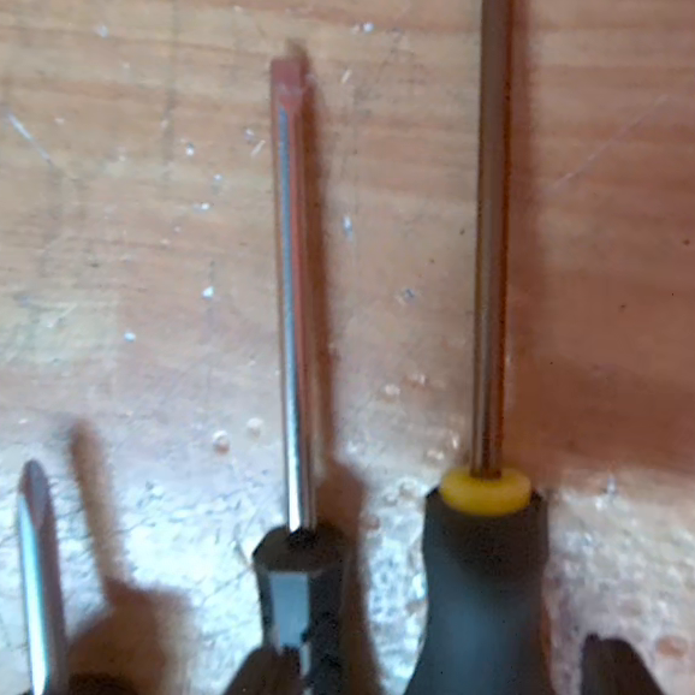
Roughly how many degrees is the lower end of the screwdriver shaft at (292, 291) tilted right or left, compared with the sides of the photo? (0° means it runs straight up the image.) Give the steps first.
Ends: lower (302, 532); upper (284, 57)
Result: 2° right
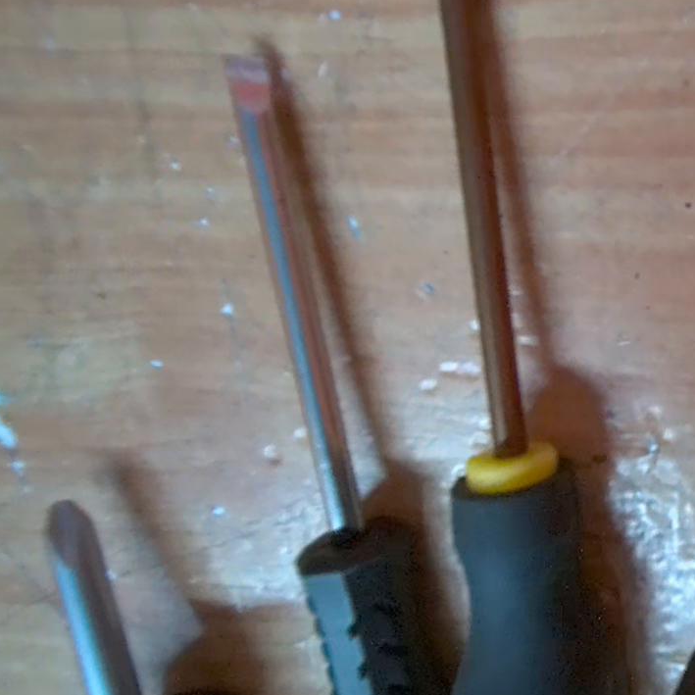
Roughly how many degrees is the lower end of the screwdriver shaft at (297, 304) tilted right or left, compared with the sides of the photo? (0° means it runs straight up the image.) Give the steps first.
Ends: lower (350, 533); upper (242, 57)
Result: 13° right
